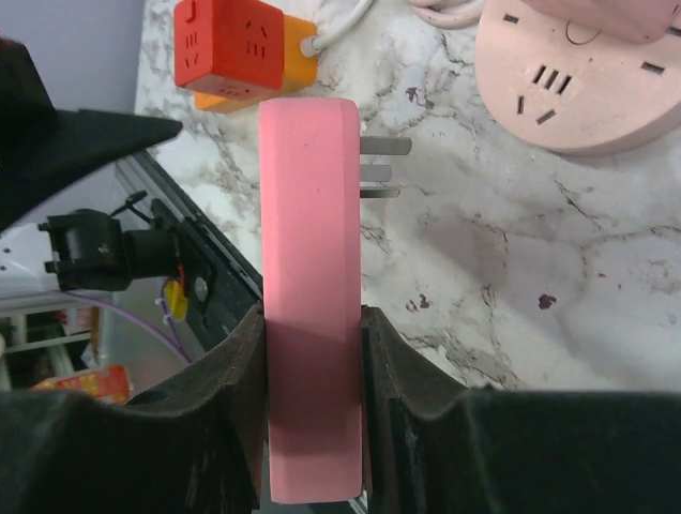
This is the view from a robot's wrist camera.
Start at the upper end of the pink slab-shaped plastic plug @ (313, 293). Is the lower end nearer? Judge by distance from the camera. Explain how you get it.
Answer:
Ends: lower (321, 502); upper (306, 98)
Axis, upper to lower (right, down, forward): x=0.03, y=0.99, z=0.10
Result: no
